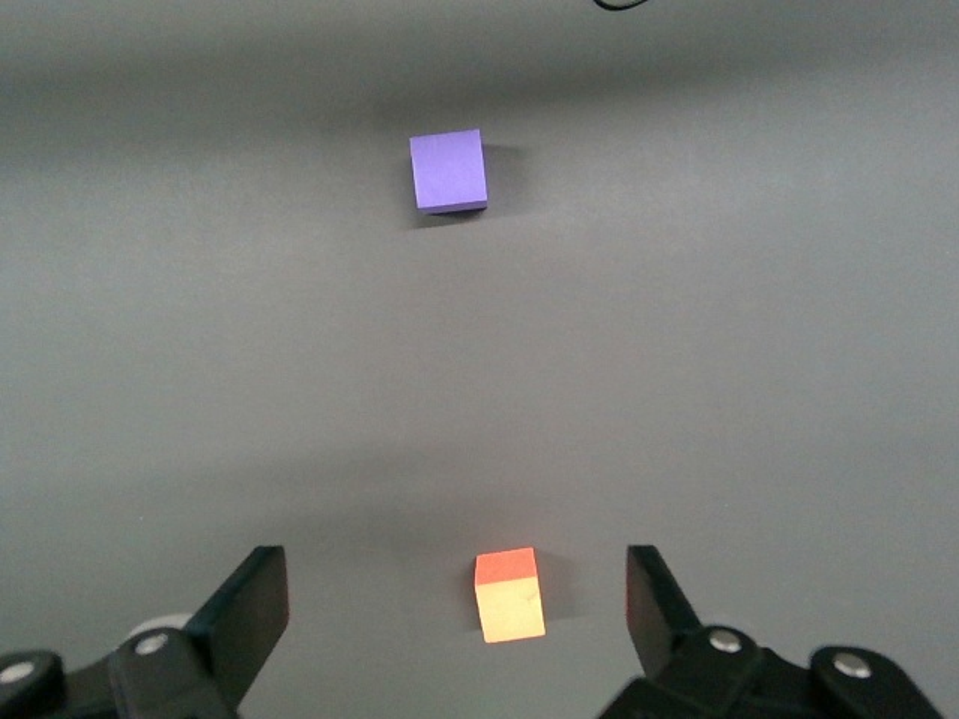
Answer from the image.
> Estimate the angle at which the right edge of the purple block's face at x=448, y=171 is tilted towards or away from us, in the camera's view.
towards by 9°
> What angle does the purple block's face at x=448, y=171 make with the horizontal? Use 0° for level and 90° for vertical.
7°
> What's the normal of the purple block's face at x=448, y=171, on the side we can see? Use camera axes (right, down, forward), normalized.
x=-0.10, y=0.25, z=-0.96
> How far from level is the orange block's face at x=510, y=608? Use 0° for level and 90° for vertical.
2°
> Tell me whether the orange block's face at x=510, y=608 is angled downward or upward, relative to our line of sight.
down
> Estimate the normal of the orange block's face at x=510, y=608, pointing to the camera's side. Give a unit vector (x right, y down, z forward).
x=-0.06, y=0.18, z=-0.98
